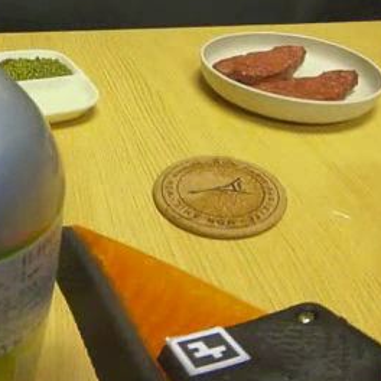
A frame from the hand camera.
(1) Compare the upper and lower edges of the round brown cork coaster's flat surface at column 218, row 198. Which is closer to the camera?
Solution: the lower edge
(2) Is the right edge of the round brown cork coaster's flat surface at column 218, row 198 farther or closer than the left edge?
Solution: farther
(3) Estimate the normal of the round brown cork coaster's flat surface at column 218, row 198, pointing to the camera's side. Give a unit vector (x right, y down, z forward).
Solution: x=0.15, y=-0.78, z=-0.61
